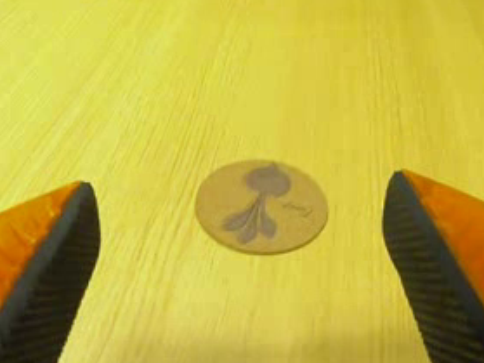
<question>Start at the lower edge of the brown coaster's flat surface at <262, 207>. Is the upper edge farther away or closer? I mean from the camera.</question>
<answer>Farther away.</answer>
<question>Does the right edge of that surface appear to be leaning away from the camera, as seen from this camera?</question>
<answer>Yes.</answer>
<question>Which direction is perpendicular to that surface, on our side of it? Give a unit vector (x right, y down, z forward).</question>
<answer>x=0.09, y=-0.62, z=-0.78</answer>
